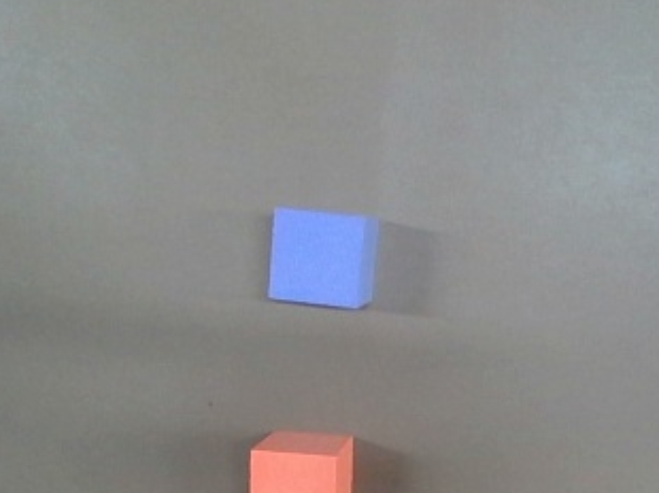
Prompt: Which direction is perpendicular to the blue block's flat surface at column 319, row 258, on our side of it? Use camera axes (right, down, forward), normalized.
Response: [-0.23, 0.03, -0.97]

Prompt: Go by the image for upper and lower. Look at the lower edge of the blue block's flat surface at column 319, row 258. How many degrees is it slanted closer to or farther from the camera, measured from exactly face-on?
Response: Farther by 2 degrees

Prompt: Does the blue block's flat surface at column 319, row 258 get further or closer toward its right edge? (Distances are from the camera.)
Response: Closer

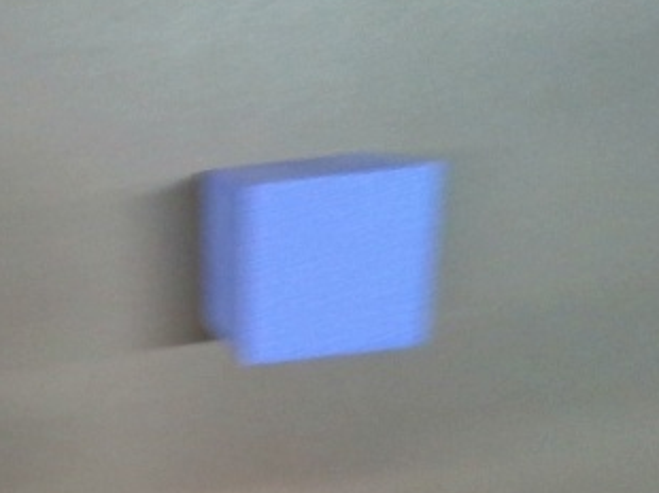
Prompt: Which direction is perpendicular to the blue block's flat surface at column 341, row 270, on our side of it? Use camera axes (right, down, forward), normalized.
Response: [0.36, 0.17, -0.92]

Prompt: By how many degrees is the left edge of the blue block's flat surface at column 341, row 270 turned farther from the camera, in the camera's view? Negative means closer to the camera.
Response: -22

